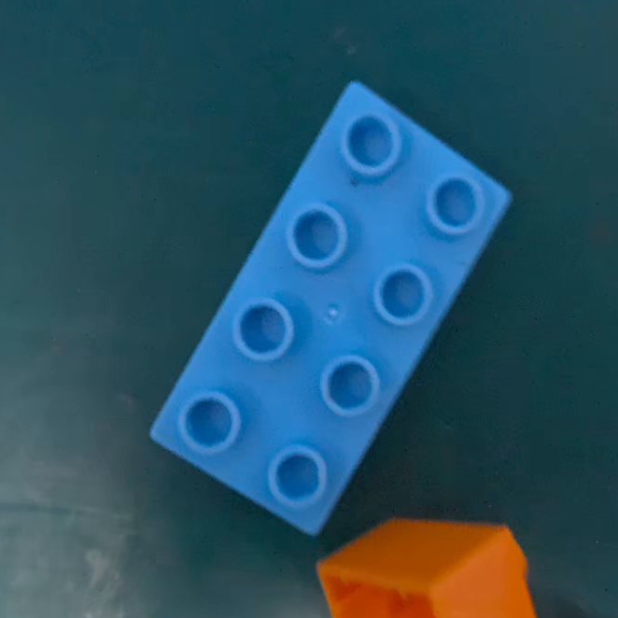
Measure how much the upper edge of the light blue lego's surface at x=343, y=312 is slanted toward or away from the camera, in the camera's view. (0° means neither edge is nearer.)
0 degrees
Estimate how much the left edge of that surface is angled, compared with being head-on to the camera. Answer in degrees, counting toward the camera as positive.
3
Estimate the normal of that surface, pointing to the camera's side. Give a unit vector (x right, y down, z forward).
x=0.00, y=-0.01, z=-1.00
